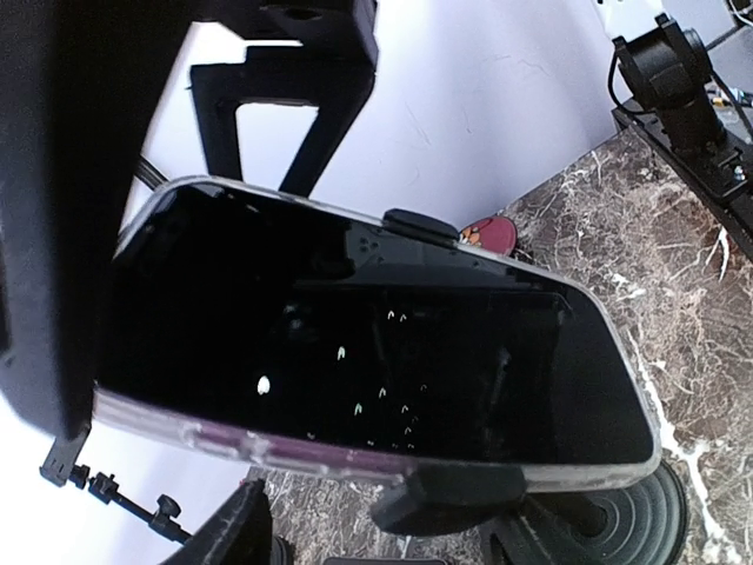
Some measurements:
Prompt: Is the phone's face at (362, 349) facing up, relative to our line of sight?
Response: yep

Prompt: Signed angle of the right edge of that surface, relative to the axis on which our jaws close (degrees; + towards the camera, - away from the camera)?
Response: -17

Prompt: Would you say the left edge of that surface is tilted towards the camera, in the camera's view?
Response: yep

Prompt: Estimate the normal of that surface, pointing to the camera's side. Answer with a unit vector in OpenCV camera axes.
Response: x=0.28, y=-0.67, z=-0.69

